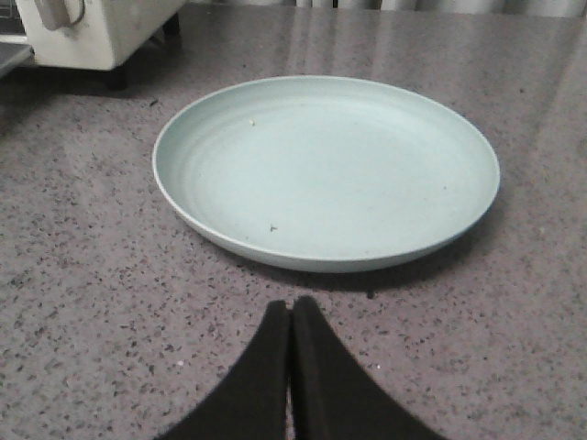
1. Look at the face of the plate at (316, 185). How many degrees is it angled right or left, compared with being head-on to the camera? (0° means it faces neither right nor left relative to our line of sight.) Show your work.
Normal (right, down, forward): x=0.02, y=-0.75, z=-0.66
Result: 5° right.
